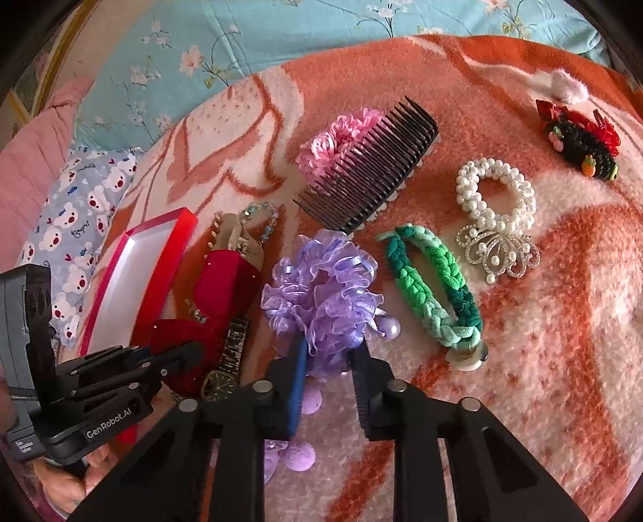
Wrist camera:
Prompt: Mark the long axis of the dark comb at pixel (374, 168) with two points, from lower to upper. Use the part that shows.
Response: (324, 227) and (426, 111)

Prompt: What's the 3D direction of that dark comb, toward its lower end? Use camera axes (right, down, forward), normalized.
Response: (-0.63, 0.77, 0.00)

